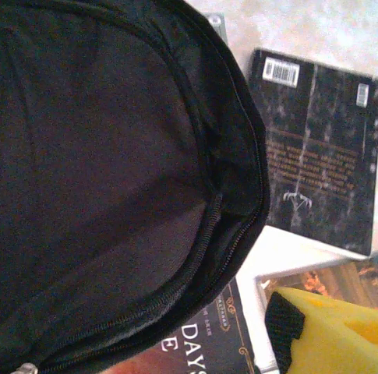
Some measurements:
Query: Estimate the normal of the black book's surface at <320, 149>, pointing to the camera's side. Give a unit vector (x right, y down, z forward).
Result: [0.21, -0.32, -0.92]
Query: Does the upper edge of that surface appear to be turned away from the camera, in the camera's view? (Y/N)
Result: Y
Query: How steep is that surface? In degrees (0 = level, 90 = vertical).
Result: 1°
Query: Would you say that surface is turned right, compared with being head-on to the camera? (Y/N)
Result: Y
